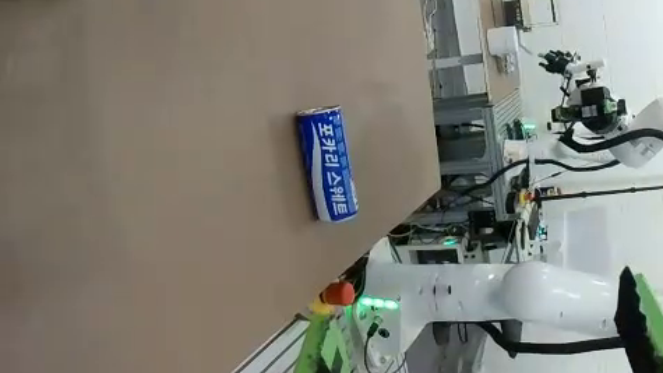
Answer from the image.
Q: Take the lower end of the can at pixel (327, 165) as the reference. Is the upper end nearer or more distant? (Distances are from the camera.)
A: nearer
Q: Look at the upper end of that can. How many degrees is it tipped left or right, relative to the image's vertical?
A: 9° left
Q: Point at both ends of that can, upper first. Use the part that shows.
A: (319, 109) and (336, 222)
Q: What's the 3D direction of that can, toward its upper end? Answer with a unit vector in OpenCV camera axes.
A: (-0.16, -0.96, -0.24)
